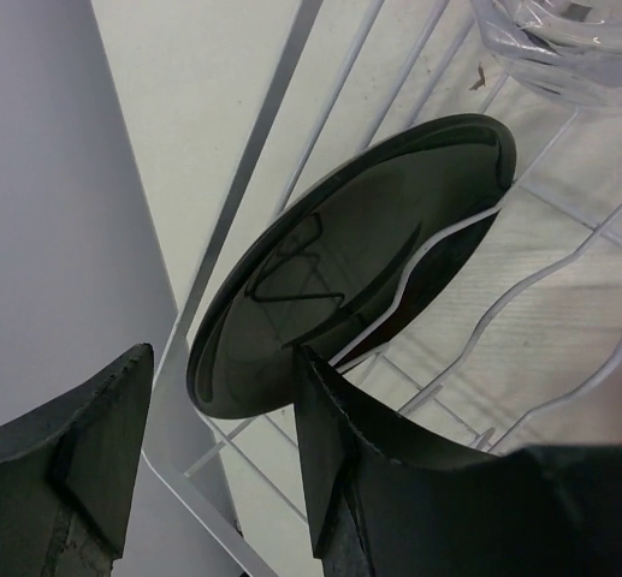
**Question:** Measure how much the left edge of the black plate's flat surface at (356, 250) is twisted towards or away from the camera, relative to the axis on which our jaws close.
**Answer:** towards by 26°

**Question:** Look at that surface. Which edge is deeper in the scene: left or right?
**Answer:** right

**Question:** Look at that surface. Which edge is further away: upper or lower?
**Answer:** lower

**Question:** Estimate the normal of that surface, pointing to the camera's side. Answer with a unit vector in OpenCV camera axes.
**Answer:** (0.53, 0.67, -0.53)

